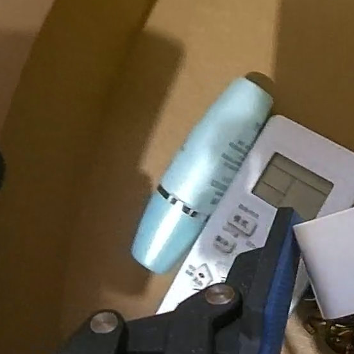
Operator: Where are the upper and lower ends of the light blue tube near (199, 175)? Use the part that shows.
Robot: (256, 85) and (147, 268)
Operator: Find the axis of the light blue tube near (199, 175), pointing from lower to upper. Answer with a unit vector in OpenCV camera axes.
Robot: x=0.52, y=-0.85, z=-0.10
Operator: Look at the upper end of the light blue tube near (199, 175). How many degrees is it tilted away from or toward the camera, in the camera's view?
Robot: 4 degrees toward
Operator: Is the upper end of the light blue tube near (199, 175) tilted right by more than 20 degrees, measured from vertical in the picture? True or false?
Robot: True
